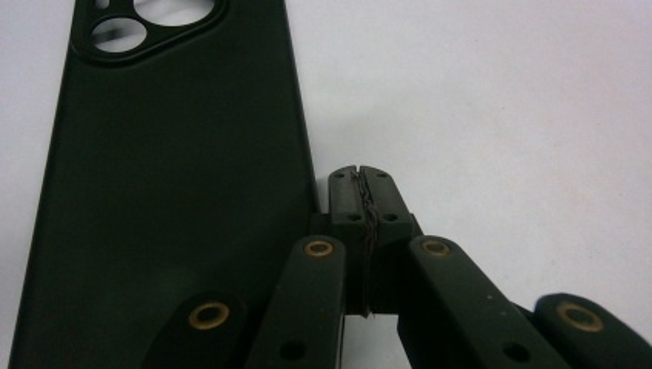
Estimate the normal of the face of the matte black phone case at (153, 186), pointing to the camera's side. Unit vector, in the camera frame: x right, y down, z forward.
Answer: (0.09, -0.40, -0.91)
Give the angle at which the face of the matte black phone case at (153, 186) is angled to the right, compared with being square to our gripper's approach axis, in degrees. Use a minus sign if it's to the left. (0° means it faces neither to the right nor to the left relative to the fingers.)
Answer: 7
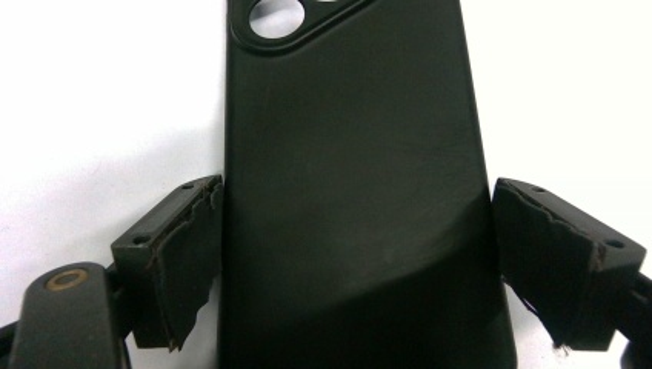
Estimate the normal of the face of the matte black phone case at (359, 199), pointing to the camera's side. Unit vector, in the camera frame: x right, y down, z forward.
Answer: (-0.05, -0.21, -0.98)
